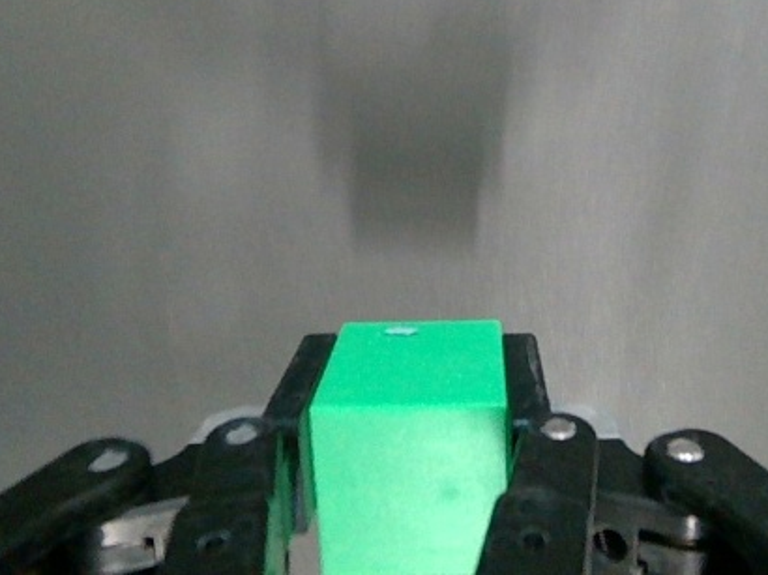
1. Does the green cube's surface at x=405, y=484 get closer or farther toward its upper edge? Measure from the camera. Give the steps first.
Normal (right, down, forward): x=-0.10, y=0.27, z=-0.96
Result: Closer.
